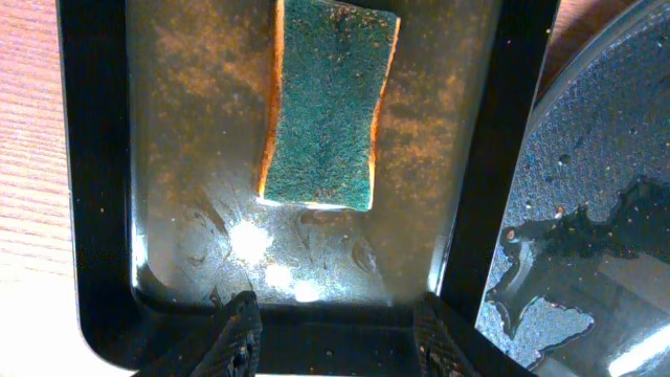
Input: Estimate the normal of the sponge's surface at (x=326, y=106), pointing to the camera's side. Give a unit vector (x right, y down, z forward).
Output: x=0.04, y=0.27, z=-0.96
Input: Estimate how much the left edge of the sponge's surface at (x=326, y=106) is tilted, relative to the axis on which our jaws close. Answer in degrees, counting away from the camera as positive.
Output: -3
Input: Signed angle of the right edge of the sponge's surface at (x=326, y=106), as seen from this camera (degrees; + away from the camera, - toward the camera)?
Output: 1
